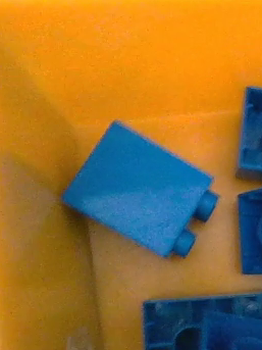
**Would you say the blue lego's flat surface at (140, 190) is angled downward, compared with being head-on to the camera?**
no

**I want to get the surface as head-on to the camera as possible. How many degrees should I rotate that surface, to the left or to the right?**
turn it 7 degrees right

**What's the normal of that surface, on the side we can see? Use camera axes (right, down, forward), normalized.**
[-0.14, -0.23, -0.96]

